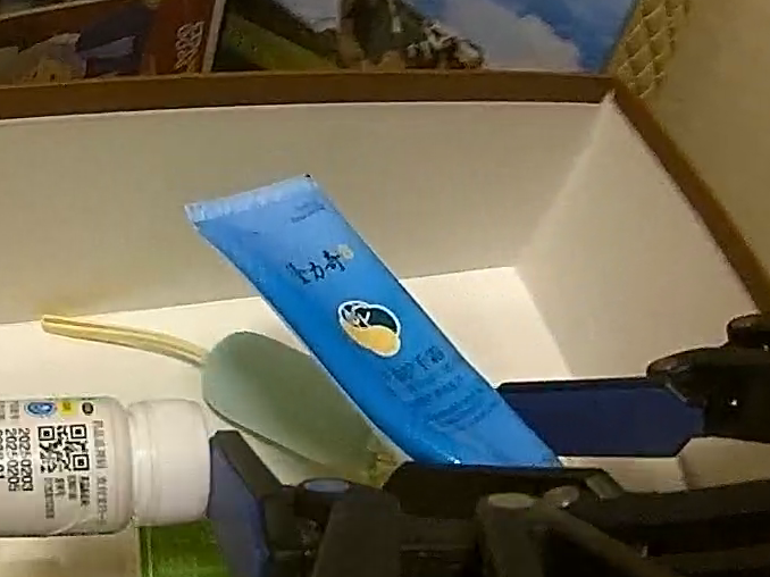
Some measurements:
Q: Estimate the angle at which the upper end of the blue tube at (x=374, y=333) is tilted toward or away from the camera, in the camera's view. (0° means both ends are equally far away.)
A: 18 degrees away
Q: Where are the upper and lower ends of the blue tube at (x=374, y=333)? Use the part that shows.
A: (x=219, y=172) and (x=524, y=496)
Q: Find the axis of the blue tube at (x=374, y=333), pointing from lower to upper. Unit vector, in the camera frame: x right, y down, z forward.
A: [-0.67, -0.67, 0.32]
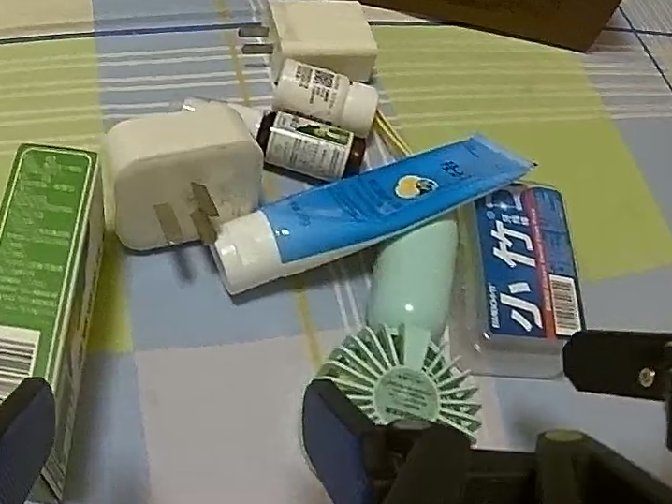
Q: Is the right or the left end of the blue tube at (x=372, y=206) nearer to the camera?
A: Left
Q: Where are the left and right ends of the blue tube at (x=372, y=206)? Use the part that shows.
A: (x=217, y=264) and (x=526, y=146)
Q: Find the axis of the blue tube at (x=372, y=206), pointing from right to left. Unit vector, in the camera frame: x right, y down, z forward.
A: [-0.86, 0.33, -0.40]
